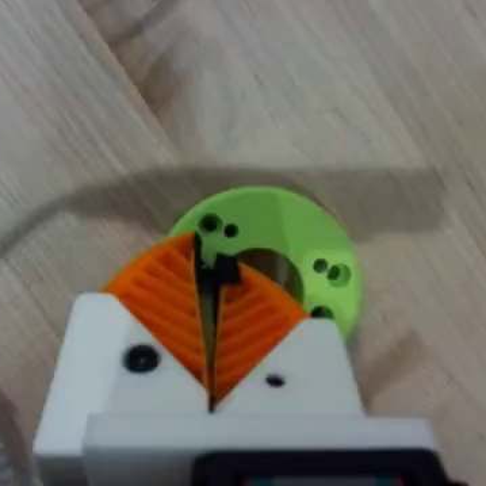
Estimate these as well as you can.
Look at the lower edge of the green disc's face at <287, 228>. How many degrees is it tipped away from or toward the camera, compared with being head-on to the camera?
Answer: toward by 5 degrees
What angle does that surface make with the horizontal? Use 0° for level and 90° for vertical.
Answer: 8 degrees
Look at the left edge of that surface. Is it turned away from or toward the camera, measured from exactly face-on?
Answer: toward
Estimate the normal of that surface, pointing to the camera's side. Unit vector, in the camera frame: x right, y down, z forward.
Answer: (0.12, -0.06, -0.99)
